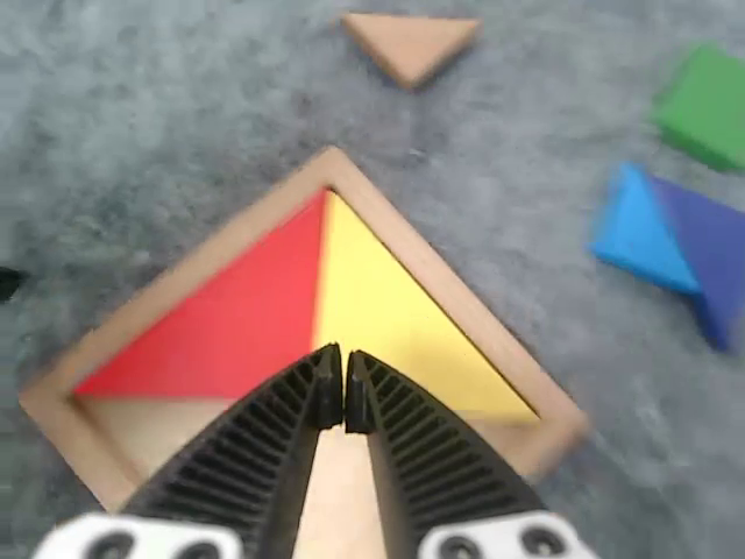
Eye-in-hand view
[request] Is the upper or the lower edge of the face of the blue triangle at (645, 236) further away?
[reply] upper
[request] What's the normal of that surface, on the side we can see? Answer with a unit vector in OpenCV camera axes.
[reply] (0.01, -0.14, -0.99)
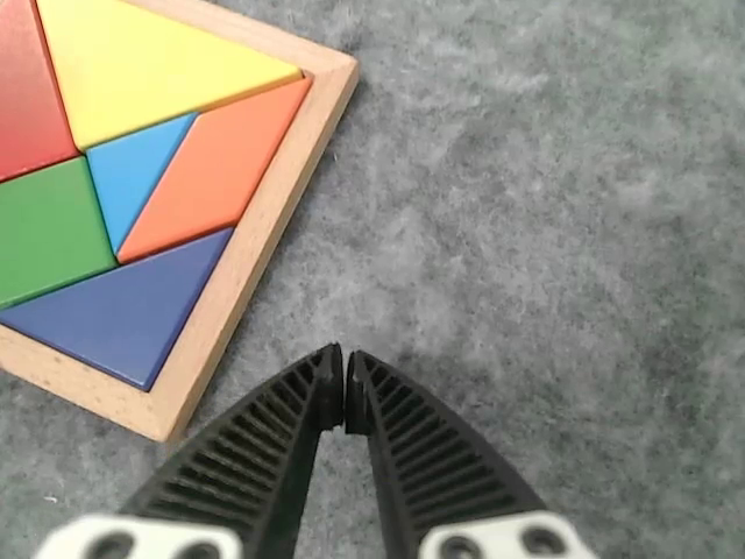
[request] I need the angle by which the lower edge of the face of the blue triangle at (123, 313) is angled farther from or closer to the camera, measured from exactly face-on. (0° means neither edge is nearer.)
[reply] closer by 12 degrees
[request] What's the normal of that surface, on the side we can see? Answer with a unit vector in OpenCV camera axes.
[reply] (-0.02, -0.24, -0.97)
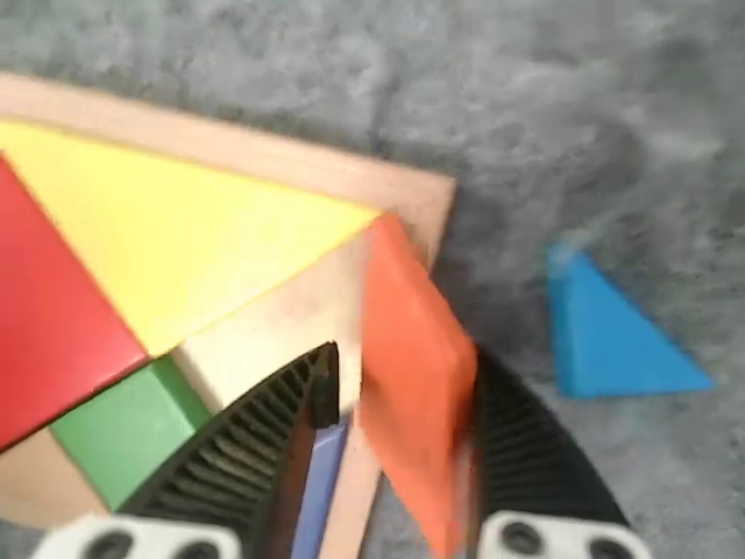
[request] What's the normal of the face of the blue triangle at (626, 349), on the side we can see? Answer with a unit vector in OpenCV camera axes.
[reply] (0.07, -0.04, -1.00)
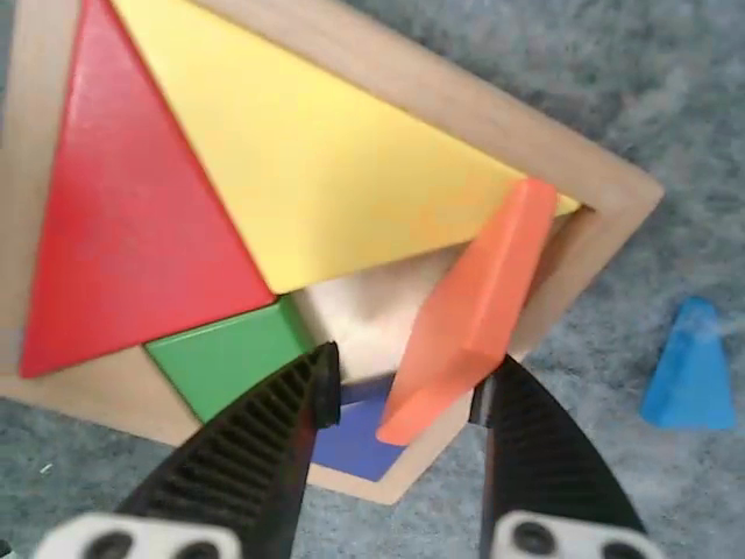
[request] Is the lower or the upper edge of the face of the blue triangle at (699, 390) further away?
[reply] lower
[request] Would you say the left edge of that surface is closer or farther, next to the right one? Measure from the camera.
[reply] closer
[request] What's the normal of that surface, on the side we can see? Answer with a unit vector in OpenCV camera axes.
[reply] (0.28, 0.36, -0.89)
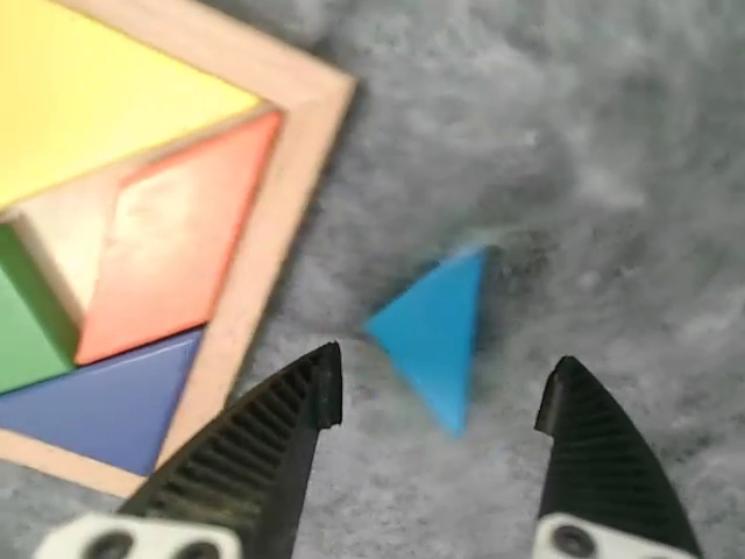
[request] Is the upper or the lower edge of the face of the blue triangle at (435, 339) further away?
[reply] lower
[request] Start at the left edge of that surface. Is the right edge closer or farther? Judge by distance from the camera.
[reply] closer
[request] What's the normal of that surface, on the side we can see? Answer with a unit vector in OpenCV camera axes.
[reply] (-0.25, 0.19, -0.95)
